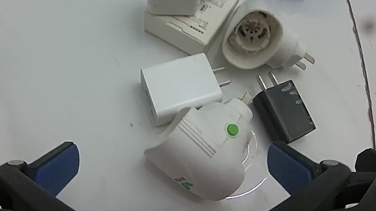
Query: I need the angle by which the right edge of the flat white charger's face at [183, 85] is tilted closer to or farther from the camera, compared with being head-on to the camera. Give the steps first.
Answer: Normal (right, down, forward): [0.13, -0.36, -0.92]
Result: farther by 7°
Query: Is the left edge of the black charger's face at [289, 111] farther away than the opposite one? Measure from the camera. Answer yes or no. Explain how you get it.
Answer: Normal (right, down, forward): [0.18, -0.36, -0.91]
Result: no
